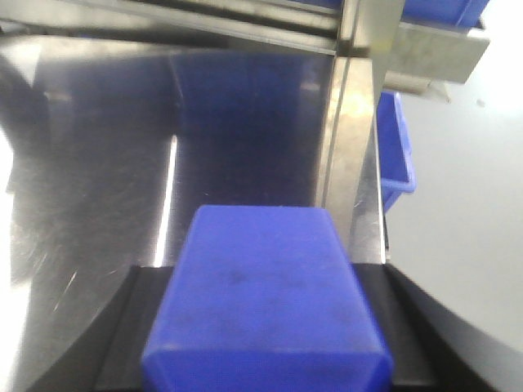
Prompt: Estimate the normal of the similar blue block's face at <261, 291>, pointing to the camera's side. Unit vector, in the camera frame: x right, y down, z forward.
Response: (-0.03, -0.91, -0.42)

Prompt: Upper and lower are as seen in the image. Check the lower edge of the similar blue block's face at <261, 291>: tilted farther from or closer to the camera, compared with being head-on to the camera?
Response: closer

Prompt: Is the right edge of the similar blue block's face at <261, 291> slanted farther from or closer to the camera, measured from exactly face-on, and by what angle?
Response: closer by 2 degrees

